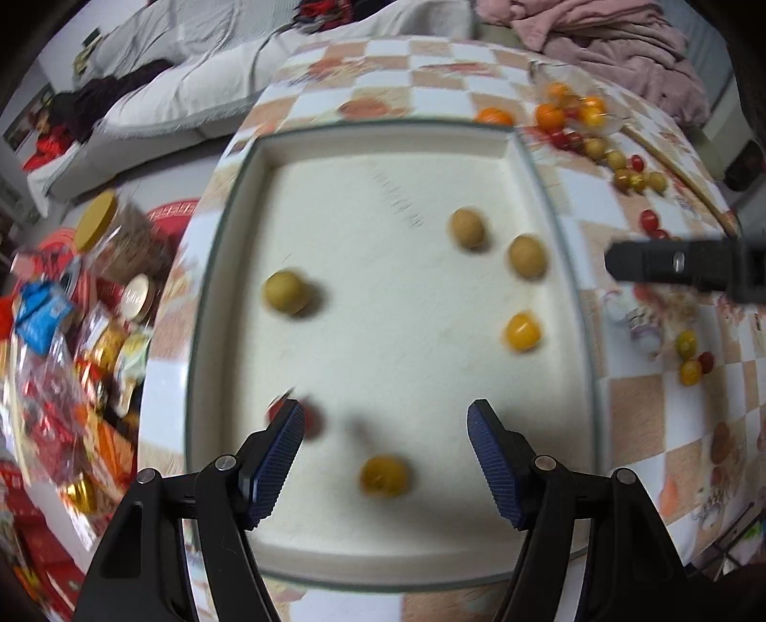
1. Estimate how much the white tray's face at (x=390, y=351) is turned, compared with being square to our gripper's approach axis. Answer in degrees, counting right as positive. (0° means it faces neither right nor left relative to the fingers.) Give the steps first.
Normal (right, down, forward): [-0.05, -0.36, -0.93]
Fingers: [0.00, -0.21, 0.98]
Result: -4
